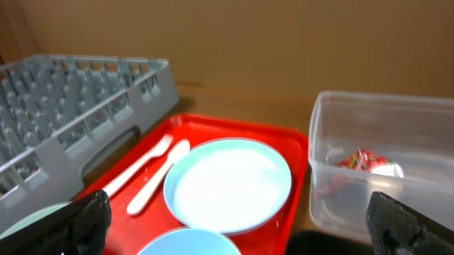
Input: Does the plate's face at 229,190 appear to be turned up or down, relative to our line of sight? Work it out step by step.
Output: Normal (right, down, forward): (-0.10, -0.83, -0.55)
Result: Up.
